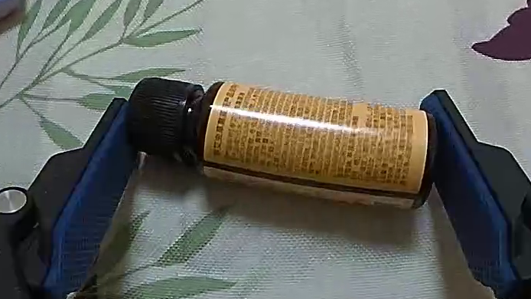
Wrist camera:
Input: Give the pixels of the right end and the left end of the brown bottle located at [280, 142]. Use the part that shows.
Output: [435, 163] and [127, 109]
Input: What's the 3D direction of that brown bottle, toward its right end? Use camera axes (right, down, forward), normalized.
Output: [0.97, 0.18, -0.14]
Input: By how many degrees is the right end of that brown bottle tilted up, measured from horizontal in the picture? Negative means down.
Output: -10
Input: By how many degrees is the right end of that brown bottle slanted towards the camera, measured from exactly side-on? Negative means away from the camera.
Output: 8
